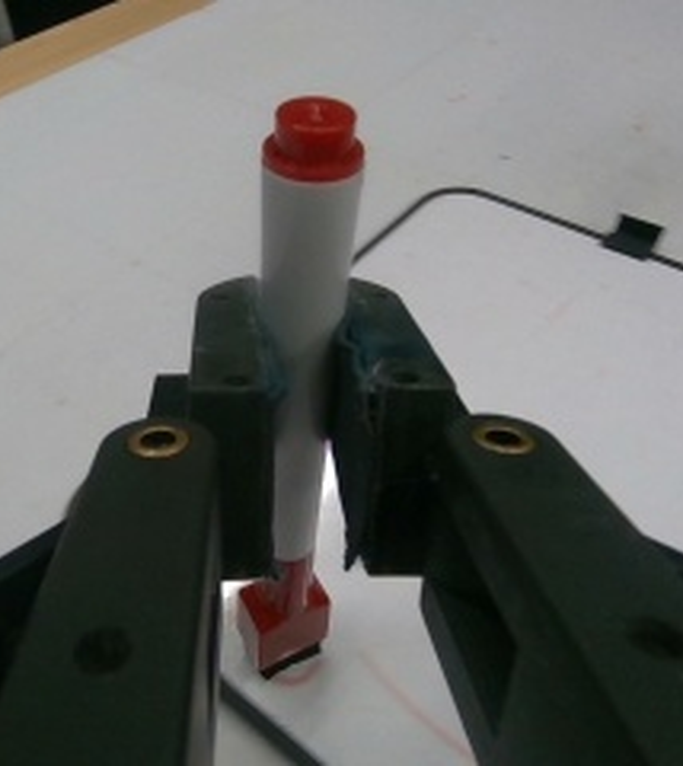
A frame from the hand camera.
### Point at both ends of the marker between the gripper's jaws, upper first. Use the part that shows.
(321, 97) and (285, 676)

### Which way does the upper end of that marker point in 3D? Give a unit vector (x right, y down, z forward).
(0.08, -0.86, -0.50)

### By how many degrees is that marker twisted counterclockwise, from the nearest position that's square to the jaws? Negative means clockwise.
-1

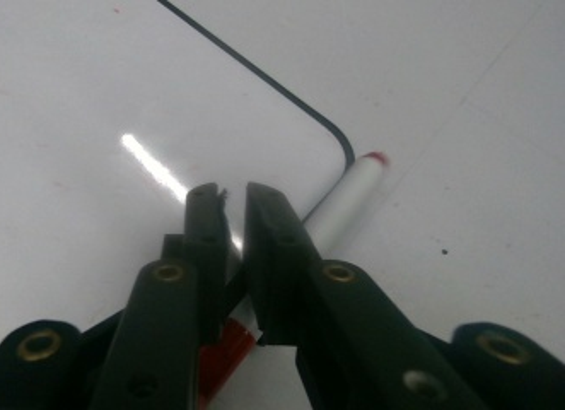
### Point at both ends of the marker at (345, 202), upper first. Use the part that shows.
(382, 153) and (310, 248)

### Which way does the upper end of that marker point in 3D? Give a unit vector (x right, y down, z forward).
(0.53, -0.62, 0.58)

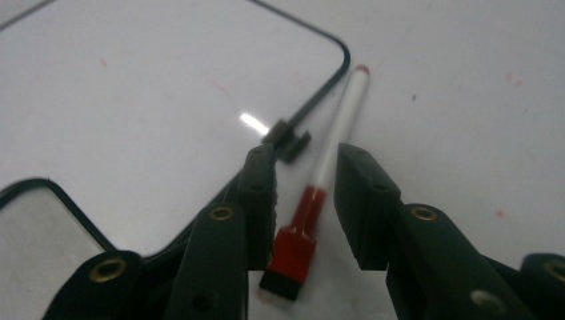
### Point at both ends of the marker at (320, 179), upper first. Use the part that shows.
(363, 65) and (277, 294)

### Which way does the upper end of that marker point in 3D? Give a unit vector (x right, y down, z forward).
(0.38, -0.81, 0.45)

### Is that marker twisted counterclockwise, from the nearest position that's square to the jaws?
no

